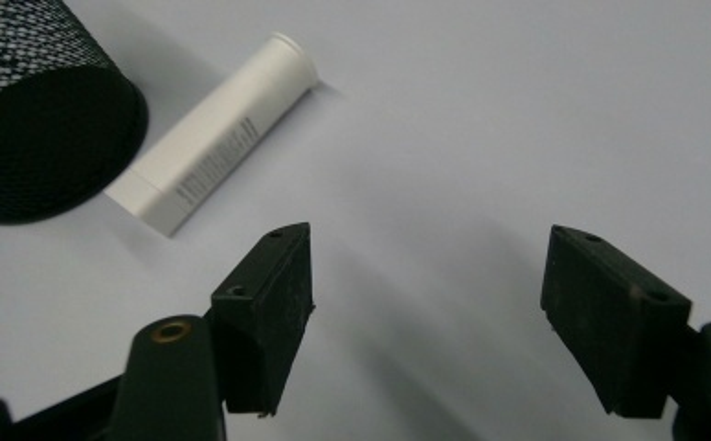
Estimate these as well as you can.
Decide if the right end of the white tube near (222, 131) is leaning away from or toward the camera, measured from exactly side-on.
Away
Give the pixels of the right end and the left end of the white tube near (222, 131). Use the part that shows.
(304, 53) and (135, 216)
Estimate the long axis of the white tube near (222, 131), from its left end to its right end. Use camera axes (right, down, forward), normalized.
x=0.61, y=-0.75, z=0.24
